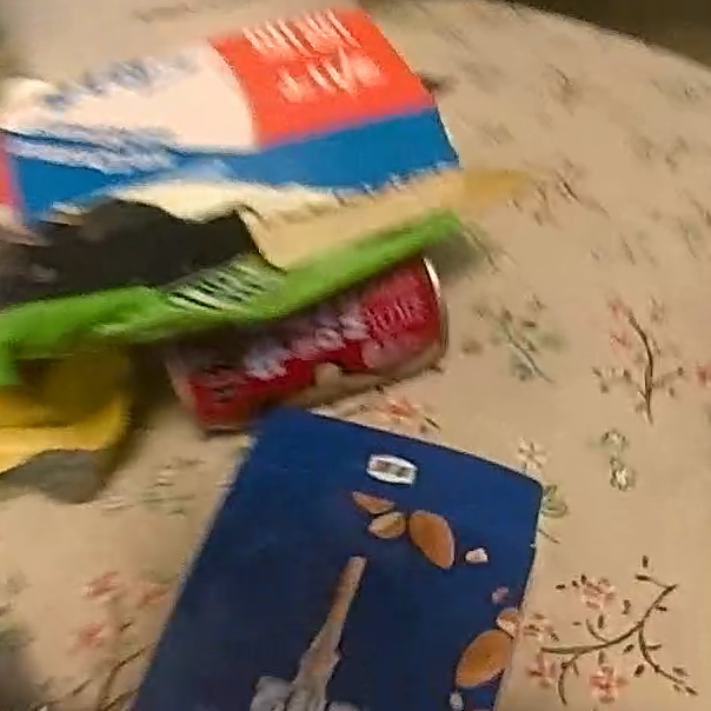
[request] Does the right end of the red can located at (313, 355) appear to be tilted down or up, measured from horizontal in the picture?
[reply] up
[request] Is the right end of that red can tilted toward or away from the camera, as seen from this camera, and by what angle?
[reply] away from the camera by 6°
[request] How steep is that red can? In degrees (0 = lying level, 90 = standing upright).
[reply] 3°
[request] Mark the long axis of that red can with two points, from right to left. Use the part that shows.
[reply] (449, 311) and (179, 403)
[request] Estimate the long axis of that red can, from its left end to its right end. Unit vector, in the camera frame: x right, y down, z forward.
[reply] x=0.94, y=-0.31, z=0.15
